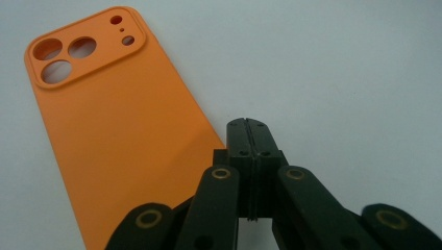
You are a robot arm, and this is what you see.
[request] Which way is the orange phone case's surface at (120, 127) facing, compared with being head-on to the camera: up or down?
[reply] Up.
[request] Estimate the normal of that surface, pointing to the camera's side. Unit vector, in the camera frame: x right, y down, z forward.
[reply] x=-0.01, y=-0.34, z=-0.94
